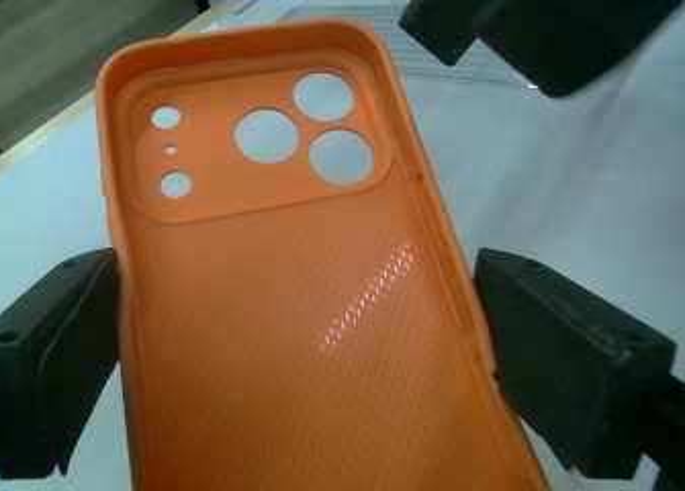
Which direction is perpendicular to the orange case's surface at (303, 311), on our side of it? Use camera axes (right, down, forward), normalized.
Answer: x=0.19, y=-0.34, z=-0.92
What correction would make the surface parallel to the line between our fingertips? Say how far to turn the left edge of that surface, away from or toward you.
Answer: 0 degrees.
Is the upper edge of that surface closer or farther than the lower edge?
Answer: Farther.
